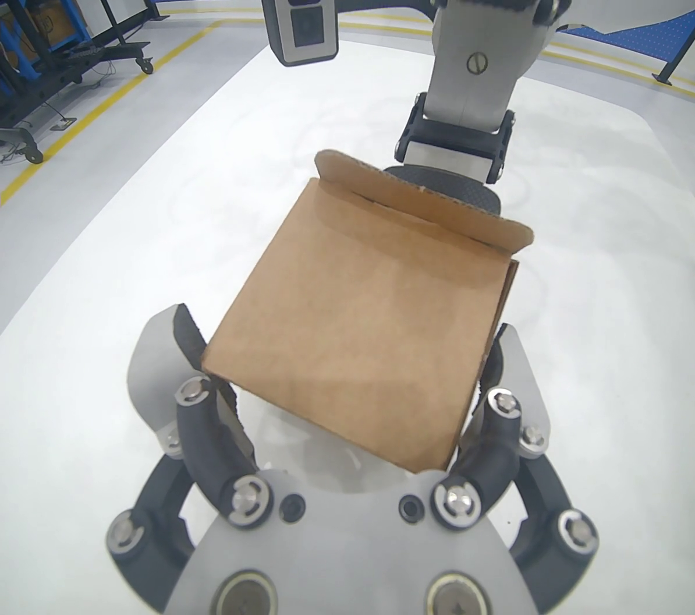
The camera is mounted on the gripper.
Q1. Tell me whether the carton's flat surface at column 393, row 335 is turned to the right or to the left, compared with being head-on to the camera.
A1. To the right.

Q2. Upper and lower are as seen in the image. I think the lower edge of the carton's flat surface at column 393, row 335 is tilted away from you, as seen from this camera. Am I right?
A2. No.

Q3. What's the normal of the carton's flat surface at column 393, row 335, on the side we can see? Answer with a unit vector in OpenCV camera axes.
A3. (0.07, -0.35, -0.93)

